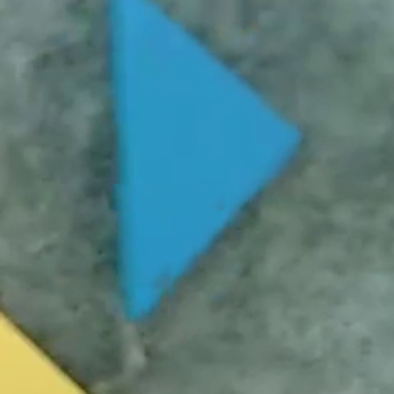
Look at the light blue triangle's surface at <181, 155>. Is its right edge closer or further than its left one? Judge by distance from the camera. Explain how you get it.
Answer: Normal (right, down, forward): x=0.38, y=0.09, z=-0.92
Result: Further.
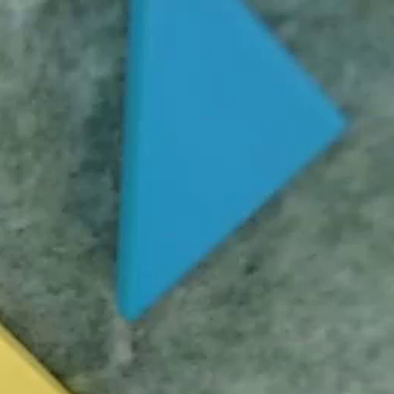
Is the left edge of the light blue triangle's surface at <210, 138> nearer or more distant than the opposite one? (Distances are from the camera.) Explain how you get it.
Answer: Normal (right, down, forward): x=0.37, y=0.26, z=-0.89
Result: Nearer.
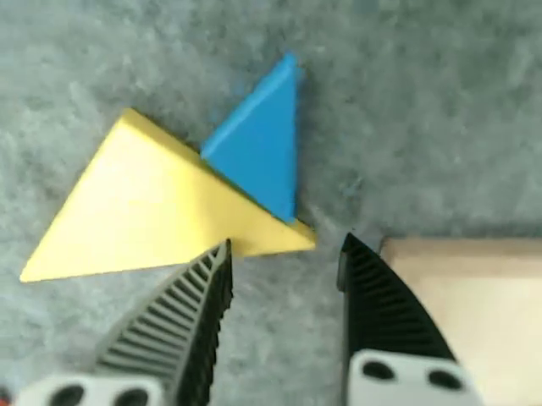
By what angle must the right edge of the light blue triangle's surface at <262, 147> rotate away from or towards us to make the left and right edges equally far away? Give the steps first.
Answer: Normal (right, down, forward): x=0.06, y=0.57, z=-0.82
Result: Turn it 3 degrees towards us.
